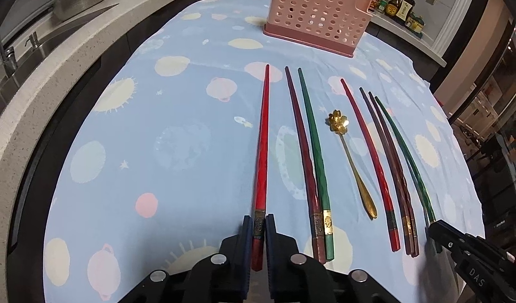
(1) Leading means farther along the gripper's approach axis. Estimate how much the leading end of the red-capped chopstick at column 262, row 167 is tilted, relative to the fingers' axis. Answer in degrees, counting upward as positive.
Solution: 43
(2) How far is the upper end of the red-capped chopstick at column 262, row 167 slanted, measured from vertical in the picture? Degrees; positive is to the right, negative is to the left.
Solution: 3
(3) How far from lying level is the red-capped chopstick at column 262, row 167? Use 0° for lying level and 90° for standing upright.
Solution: 3°
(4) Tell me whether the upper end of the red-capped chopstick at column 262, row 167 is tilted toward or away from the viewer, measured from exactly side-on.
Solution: away
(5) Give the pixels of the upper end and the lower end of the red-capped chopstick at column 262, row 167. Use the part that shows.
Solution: column 266, row 64 and column 256, row 271
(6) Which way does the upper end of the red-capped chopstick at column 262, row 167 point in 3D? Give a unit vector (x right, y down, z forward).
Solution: [0.05, -0.80, 0.60]
